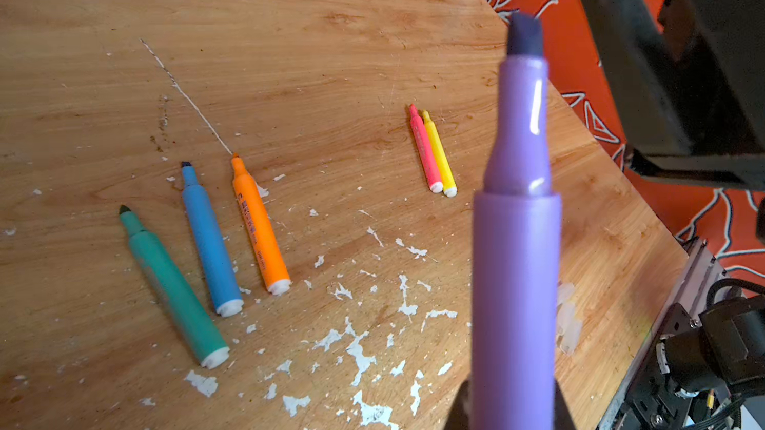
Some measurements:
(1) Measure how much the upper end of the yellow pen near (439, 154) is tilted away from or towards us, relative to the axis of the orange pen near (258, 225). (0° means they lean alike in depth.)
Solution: 7 deg away from us
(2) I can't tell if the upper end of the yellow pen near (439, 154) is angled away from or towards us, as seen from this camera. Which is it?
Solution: Away from us
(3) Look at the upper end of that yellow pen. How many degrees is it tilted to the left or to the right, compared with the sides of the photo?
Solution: 19 deg to the left
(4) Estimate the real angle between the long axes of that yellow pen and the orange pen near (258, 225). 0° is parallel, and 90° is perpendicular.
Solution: 11 deg
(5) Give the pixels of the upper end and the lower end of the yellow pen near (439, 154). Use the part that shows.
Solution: (424, 110) and (453, 196)
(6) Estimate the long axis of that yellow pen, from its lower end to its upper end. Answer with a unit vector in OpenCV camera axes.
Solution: (-0.22, -0.86, 0.46)
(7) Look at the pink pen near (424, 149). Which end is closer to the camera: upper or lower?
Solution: The lower end
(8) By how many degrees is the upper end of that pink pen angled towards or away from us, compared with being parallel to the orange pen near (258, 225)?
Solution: 7 deg away from us
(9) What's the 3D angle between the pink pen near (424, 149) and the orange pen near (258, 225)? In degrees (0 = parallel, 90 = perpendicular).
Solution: 12 deg
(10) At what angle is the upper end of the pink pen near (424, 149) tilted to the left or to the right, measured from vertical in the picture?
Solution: 17 deg to the left
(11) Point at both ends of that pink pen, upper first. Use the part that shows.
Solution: (410, 104) and (438, 193)
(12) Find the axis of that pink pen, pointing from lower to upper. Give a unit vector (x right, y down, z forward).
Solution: (-0.20, -0.86, 0.47)
